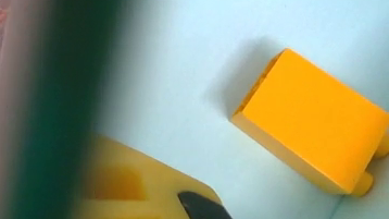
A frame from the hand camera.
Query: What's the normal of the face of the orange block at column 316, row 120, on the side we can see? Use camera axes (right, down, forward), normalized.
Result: [0.21, -0.23, -0.95]
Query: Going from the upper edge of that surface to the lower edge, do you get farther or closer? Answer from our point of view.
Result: Closer
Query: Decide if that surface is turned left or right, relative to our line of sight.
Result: Right
